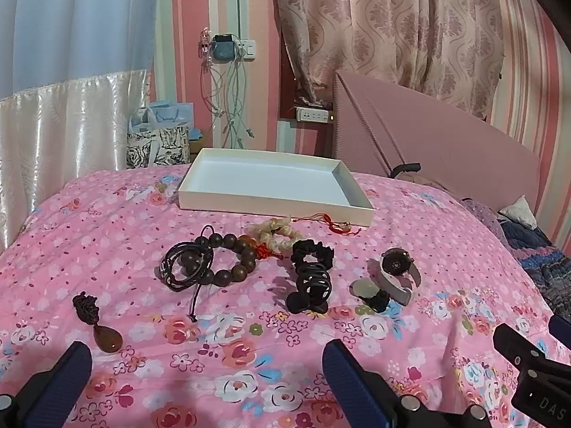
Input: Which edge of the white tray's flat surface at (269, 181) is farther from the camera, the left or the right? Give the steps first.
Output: Normal (right, down, forward): (0.14, -0.85, -0.51)
Result: right
